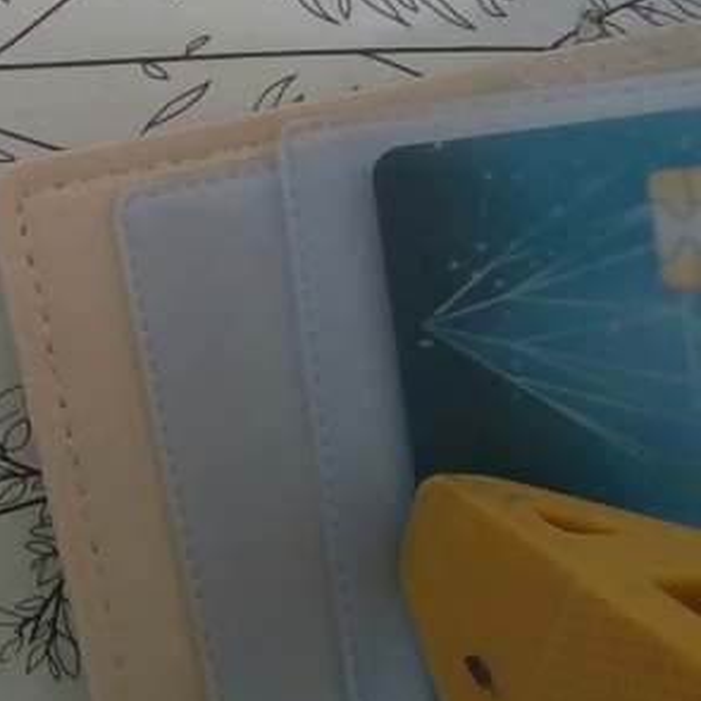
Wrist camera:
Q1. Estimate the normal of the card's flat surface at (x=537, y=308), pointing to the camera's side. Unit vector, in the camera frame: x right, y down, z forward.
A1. (0.27, 0.17, -0.95)

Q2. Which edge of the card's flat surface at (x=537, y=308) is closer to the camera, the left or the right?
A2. the left edge

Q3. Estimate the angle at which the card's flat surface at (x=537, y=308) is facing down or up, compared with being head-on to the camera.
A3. down by 8 degrees

